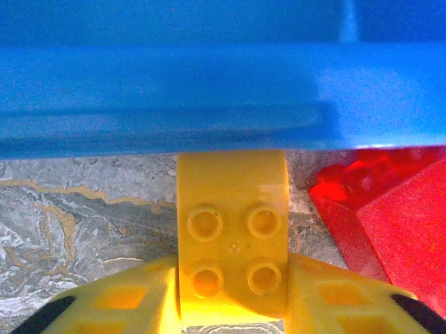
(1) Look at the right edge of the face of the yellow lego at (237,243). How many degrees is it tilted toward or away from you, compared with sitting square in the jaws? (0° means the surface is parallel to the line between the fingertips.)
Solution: away by 3 degrees
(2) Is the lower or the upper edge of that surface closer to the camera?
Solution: upper
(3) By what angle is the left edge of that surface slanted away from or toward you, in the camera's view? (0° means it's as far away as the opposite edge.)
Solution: toward by 5 degrees
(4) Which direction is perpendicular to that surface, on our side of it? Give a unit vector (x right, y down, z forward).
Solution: x=0.02, y=0.08, z=-1.00
